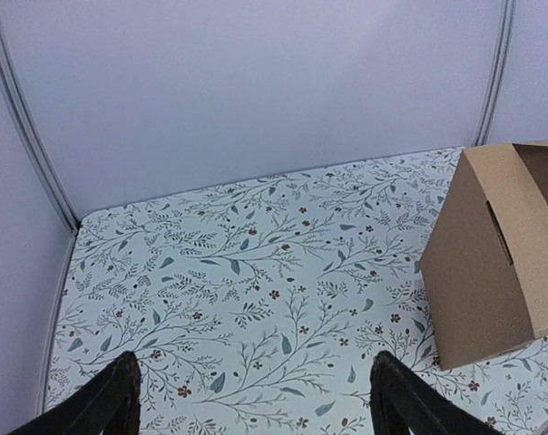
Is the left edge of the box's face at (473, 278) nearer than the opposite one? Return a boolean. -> false
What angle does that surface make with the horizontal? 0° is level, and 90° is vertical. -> 80°
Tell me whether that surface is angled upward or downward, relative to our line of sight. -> down
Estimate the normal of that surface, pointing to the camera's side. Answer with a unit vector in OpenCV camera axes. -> (-0.98, 0.15, 0.13)
